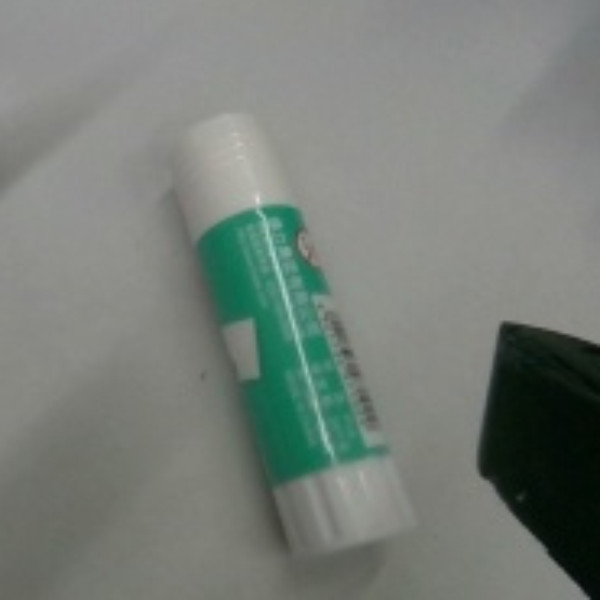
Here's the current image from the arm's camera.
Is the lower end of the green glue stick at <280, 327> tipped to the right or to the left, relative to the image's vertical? right
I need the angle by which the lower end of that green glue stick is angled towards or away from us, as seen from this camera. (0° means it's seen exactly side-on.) 16 degrees towards
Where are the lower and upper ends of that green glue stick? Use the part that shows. <351, 546> and <211, 118>
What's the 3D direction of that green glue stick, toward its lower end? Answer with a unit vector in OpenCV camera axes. (0.31, 0.91, -0.28)
